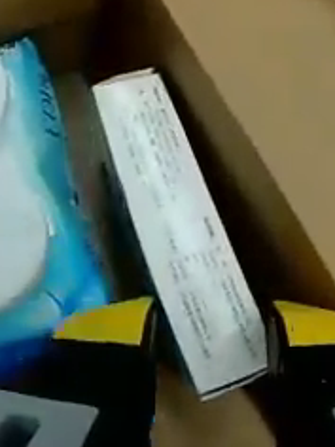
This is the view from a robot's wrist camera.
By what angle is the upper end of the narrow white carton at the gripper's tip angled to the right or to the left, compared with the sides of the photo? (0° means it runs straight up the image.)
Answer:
left by 23 degrees
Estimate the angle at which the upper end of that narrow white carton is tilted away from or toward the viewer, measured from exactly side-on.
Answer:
away by 17 degrees
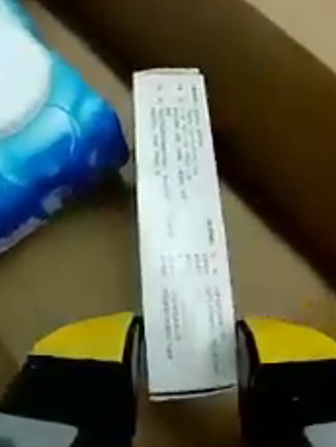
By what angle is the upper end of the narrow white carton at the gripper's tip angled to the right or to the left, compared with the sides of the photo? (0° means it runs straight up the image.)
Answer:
left by 4 degrees
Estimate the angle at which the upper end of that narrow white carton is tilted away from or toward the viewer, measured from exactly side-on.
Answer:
away by 17 degrees
